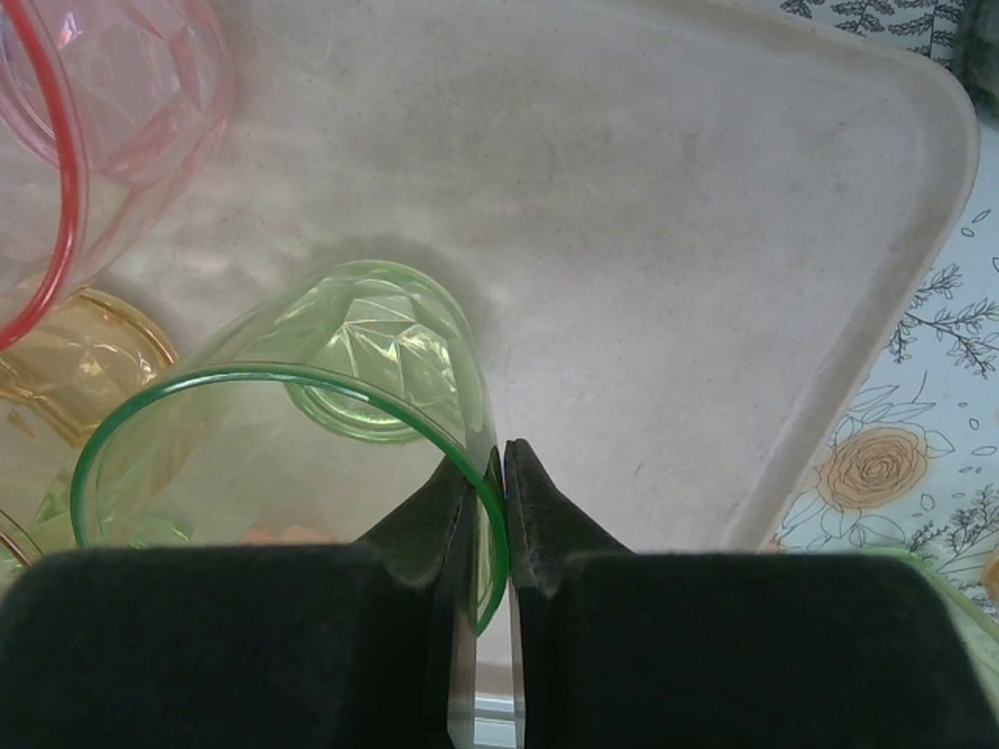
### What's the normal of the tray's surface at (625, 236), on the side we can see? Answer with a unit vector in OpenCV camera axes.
[0.01, 0.49, -0.87]

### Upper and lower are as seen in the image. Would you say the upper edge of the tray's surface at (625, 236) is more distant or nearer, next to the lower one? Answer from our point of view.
nearer

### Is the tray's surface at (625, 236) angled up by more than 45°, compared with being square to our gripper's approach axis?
no

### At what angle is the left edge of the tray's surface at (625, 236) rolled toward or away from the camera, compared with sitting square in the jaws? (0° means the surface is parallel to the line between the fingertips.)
1° toward the camera

